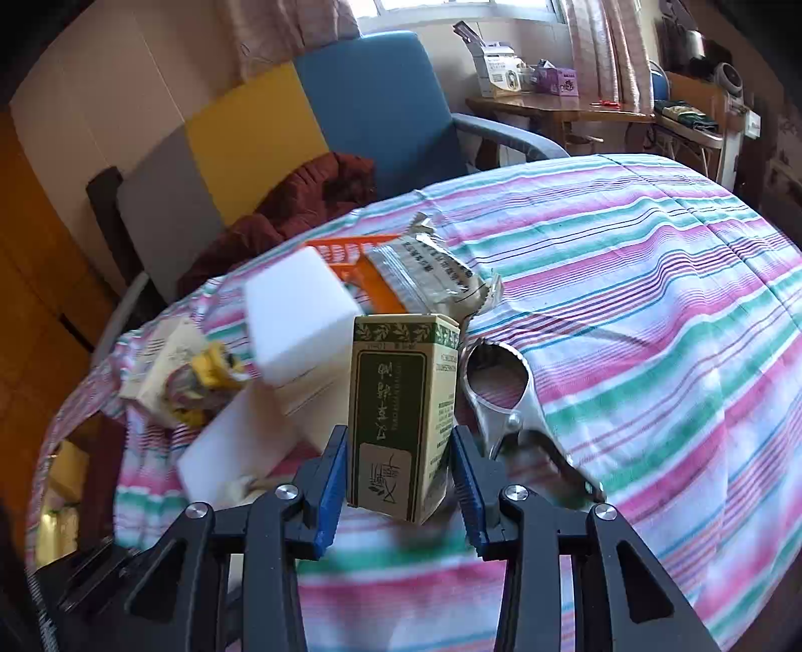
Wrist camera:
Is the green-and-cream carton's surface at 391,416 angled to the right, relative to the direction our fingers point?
No.
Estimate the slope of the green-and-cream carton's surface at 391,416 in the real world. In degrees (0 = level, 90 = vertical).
35°.
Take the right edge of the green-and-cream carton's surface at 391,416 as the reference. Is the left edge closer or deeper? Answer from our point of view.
Deeper.
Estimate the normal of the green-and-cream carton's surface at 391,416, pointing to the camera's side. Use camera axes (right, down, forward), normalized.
[-0.43, -0.14, -0.89]
